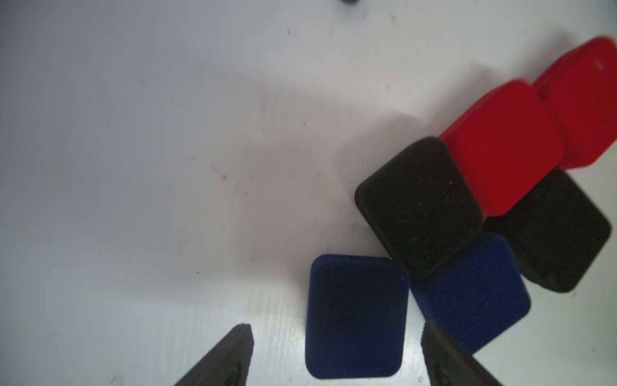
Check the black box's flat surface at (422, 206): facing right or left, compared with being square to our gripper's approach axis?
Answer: Right
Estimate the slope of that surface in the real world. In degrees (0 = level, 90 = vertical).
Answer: 1 deg
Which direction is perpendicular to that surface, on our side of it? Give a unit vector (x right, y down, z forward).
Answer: (0.07, 0.00, -1.00)
